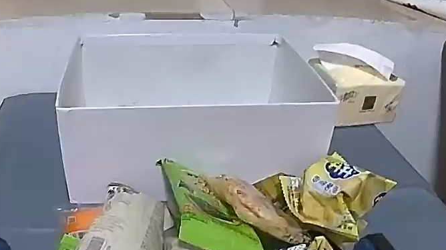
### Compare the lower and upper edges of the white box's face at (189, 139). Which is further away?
Lower

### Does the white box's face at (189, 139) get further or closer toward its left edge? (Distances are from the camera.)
Closer

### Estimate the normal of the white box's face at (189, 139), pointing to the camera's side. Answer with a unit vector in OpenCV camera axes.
x=0.20, y=0.56, z=-0.81

